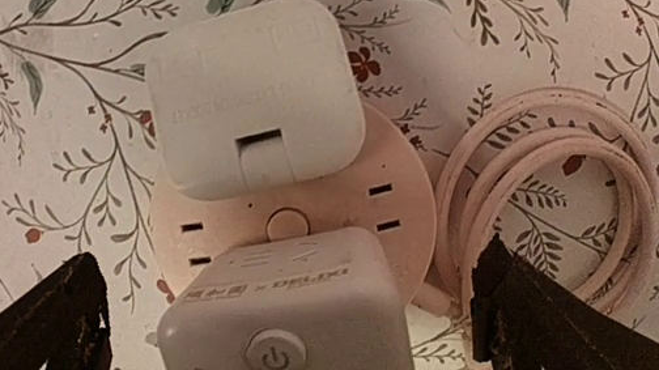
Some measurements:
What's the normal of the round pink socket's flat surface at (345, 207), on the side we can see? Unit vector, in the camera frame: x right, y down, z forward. (0.01, 0.12, -0.99)
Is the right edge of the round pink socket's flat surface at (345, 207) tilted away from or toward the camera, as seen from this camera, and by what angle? 2 deg away
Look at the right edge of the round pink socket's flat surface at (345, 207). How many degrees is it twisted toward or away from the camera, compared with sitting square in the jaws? 5 deg toward
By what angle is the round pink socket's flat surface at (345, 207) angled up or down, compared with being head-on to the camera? 10 deg down
